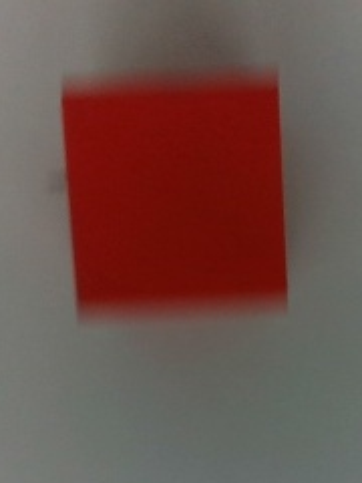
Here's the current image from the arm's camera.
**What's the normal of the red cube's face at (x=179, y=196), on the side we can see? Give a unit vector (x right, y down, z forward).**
[-0.02, 0.00, -1.00]

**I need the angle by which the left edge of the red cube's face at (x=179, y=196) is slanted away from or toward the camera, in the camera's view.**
1 degree away from the camera.

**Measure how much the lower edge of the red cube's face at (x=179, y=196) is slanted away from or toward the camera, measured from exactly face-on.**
3 degrees toward the camera.

